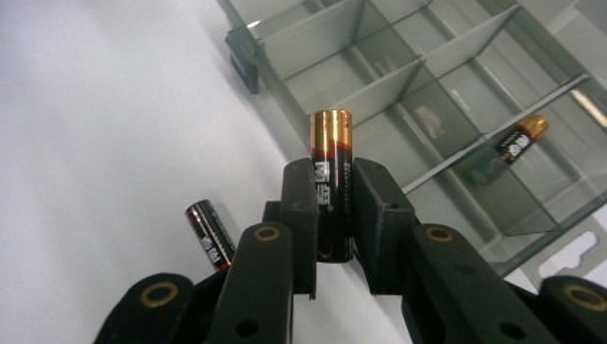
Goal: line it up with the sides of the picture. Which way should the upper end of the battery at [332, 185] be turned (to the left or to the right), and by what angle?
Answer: turn it right by 3°
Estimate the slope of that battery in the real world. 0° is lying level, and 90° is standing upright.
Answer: 10°
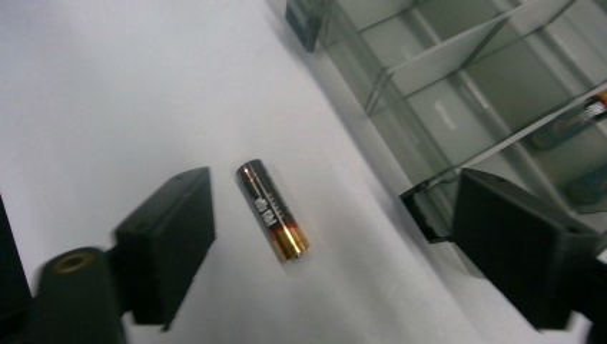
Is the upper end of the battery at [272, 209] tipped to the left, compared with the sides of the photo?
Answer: yep
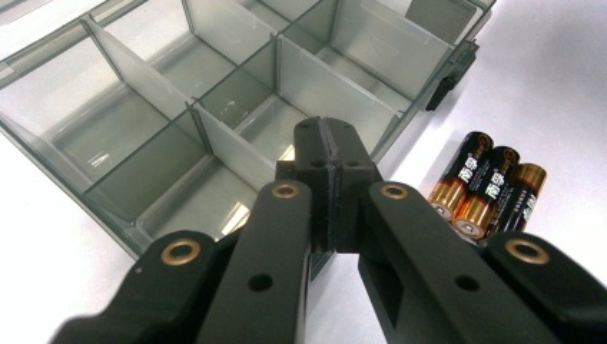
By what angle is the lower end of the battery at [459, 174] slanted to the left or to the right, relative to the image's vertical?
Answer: left by 30°
